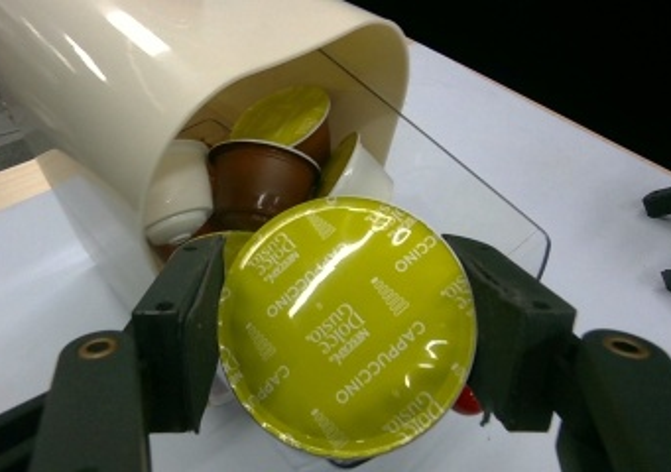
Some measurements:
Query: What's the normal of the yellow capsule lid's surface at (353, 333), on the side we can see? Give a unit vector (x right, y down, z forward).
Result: [0.01, -0.18, -0.98]
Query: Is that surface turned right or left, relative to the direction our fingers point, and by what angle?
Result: 5° left.
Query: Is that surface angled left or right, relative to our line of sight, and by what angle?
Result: 3° right.
